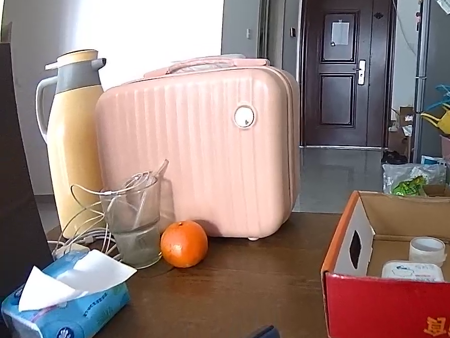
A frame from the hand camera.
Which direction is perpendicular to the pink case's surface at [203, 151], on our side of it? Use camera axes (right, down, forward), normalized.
(-0.34, 0.26, -0.90)
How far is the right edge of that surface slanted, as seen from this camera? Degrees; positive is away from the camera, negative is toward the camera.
-24
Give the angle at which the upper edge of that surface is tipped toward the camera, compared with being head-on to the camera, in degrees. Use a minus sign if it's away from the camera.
14
